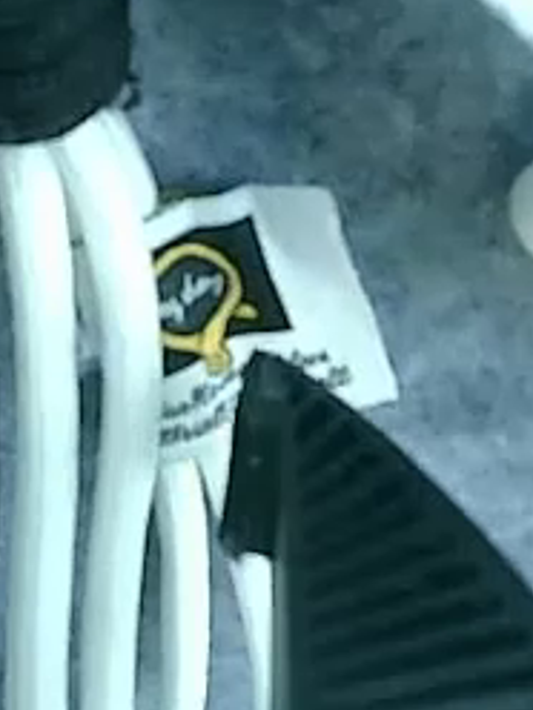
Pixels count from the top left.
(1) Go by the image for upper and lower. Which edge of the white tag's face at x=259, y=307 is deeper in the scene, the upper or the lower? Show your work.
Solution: Normal (right, down, forward): x=0.16, y=0.49, z=-0.86
Result: the lower edge
